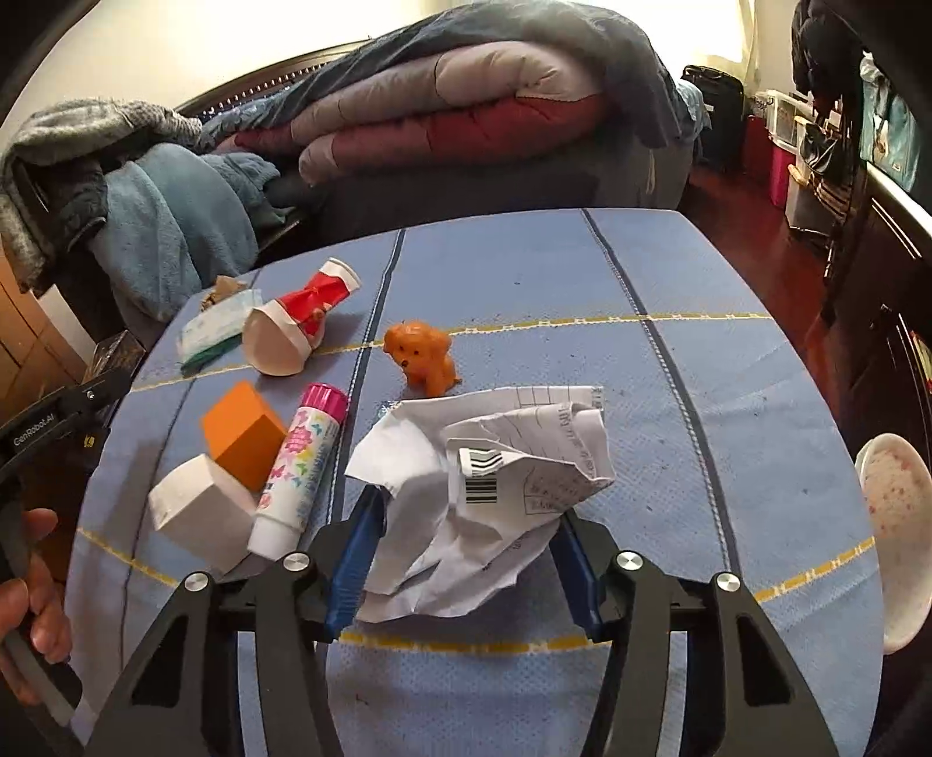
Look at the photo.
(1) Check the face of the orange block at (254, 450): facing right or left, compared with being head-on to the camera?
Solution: Right
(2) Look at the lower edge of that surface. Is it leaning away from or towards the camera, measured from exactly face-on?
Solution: Away
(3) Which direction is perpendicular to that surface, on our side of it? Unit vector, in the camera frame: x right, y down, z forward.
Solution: x=0.68, y=0.42, z=-0.61
